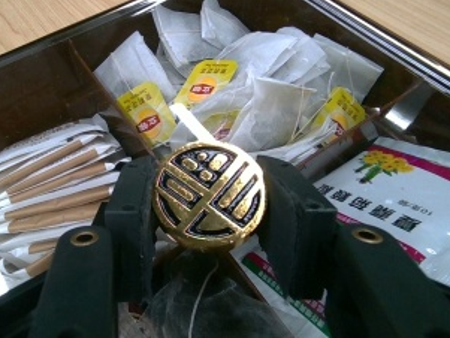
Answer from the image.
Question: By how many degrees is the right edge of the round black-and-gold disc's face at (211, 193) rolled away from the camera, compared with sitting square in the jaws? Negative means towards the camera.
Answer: -3

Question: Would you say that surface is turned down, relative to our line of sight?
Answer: Nope.

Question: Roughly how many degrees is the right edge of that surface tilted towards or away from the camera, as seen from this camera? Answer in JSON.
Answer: {"direction": "away", "degrees": 3}

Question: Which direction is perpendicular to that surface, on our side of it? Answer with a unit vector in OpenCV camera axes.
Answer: [0.08, -0.45, -0.89]

